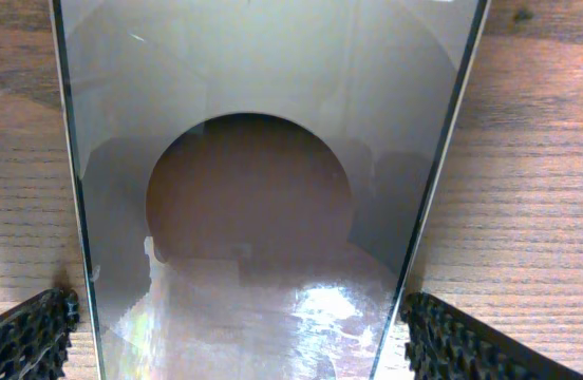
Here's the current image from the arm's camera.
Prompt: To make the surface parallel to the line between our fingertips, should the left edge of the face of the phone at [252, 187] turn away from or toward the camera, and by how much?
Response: 0 deg

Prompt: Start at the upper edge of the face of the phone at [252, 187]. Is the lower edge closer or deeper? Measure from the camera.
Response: deeper

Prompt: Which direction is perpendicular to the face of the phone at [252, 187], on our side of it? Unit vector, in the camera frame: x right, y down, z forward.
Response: (0.12, 0.36, -0.93)

